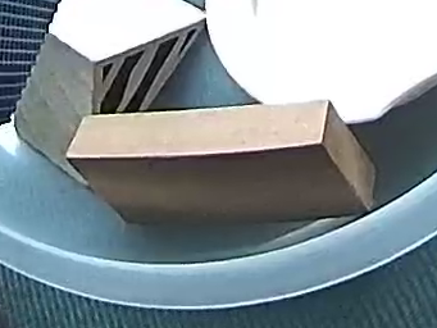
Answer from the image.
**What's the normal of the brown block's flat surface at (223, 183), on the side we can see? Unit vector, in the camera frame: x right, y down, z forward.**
x=-0.15, y=0.80, z=-0.58

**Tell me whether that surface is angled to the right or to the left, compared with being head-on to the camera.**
Left.

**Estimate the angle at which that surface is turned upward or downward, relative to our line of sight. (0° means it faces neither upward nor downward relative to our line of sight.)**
55° down.

